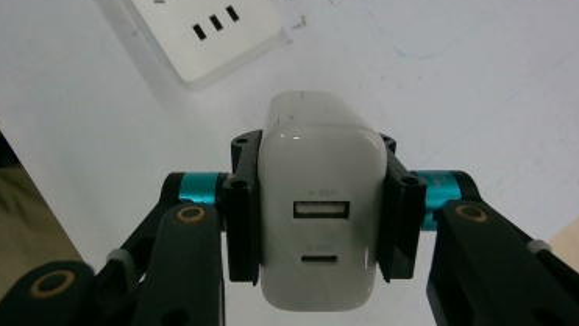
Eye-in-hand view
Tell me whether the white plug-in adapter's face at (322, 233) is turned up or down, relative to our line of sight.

down

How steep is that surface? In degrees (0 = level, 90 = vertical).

21 degrees

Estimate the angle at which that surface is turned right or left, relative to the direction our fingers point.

1 degree left

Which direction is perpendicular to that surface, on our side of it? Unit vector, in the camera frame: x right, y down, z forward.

[0.04, 0.34, -0.94]

